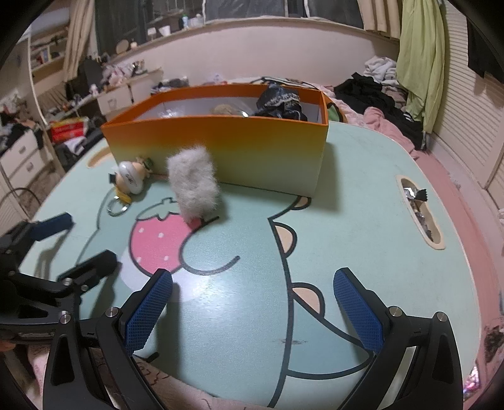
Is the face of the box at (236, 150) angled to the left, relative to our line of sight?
yes

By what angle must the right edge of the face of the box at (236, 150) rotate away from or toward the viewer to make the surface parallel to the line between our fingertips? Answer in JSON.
{"turn": "away", "degrees": 15}

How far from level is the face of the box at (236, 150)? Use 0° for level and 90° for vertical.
83 degrees

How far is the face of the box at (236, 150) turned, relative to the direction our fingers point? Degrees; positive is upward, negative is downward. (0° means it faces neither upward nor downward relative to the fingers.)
-41

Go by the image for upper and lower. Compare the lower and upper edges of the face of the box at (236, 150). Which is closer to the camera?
upper

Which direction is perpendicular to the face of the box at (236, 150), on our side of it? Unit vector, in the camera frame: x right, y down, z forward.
[-0.26, 0.77, -0.59]

